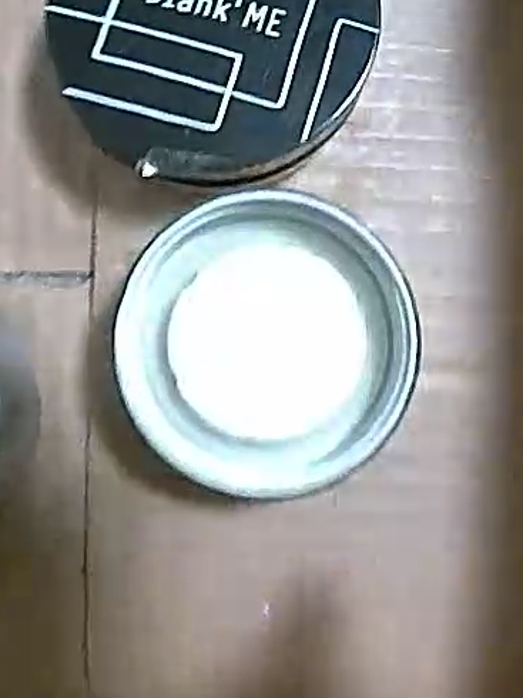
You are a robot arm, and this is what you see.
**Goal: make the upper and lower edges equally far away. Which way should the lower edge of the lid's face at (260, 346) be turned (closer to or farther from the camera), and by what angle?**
turn it 4° closer to the camera

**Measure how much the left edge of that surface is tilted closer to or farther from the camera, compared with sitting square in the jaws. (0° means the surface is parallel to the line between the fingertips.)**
4° closer

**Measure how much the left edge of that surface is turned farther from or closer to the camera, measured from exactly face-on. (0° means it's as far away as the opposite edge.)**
4° closer

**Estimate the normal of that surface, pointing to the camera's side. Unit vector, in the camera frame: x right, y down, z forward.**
(0.07, 0.07, -1.00)

